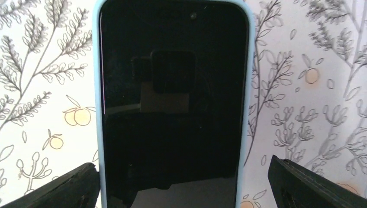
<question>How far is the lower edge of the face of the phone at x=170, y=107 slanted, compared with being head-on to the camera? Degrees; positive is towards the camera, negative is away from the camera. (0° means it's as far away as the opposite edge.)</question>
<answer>-11</answer>
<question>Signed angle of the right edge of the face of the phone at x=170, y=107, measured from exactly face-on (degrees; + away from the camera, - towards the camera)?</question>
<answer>4</answer>
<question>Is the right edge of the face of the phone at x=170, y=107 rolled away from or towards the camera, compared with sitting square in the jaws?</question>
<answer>Away</answer>
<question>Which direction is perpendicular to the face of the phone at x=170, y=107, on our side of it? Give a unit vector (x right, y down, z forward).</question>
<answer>x=0.13, y=0.18, z=-0.97</answer>
